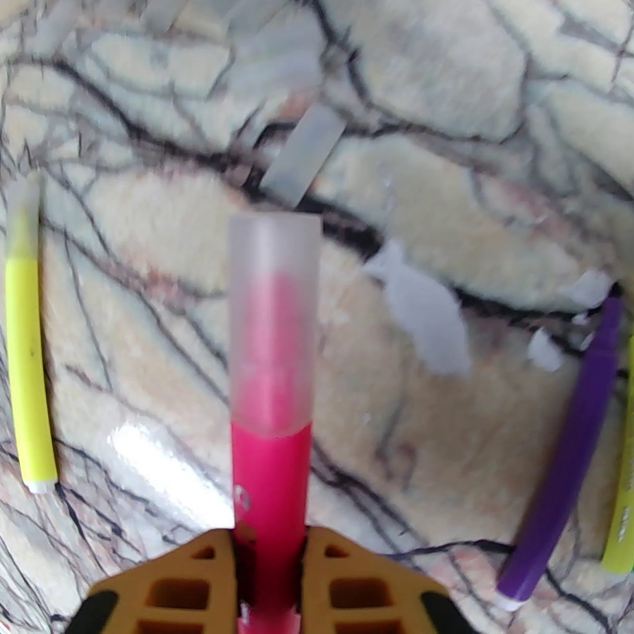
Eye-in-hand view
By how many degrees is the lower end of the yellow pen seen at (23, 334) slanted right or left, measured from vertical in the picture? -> right by 3 degrees
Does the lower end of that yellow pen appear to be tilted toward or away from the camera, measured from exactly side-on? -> toward
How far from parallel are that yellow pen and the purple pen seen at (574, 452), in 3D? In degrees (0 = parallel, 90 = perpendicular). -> 28 degrees
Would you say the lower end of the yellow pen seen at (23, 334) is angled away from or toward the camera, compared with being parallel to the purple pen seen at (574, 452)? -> toward
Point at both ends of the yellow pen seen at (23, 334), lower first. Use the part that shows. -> (43, 492) and (25, 173)
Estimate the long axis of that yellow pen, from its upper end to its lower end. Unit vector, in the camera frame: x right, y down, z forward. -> (0.15, 0.98, -0.12)
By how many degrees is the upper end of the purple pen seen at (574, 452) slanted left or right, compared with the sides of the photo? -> right by 20 degrees
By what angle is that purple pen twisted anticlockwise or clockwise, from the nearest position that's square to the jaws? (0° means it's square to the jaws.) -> clockwise by 23 degrees
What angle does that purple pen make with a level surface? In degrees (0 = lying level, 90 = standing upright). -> 1 degree
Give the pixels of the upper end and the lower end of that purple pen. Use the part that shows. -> (617, 284) and (501, 608)
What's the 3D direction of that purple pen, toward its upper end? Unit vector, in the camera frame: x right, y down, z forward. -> (0.32, -0.95, 0.06)
